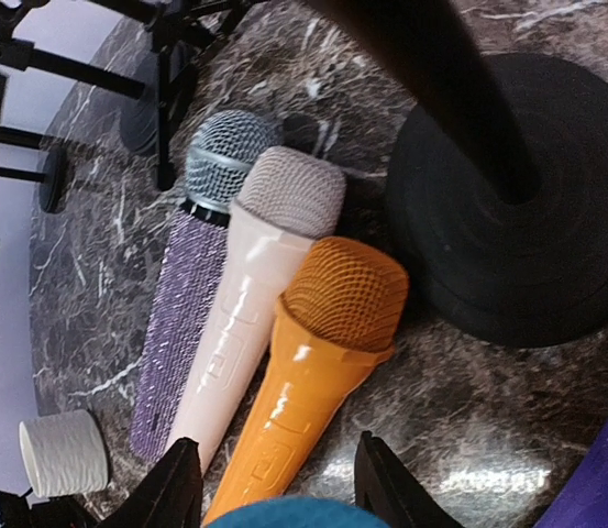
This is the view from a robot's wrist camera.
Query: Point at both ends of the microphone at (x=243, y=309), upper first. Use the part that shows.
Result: (x=299, y=151) and (x=189, y=467)
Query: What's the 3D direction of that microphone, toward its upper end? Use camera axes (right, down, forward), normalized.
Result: [0.35, -0.87, -0.35]
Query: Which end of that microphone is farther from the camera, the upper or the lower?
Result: The lower end
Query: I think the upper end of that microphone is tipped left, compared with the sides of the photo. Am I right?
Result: Nope
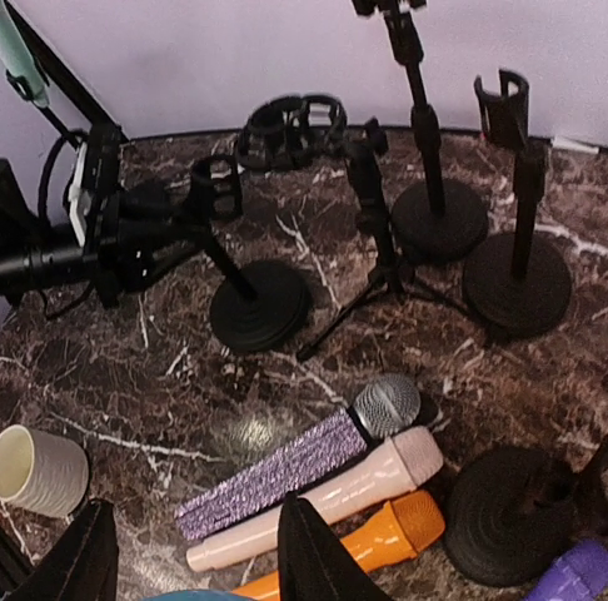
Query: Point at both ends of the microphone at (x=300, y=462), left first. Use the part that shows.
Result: (x=179, y=527) and (x=415, y=386)
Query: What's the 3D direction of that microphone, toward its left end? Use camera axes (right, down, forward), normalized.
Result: [-0.81, 0.58, 0.01]
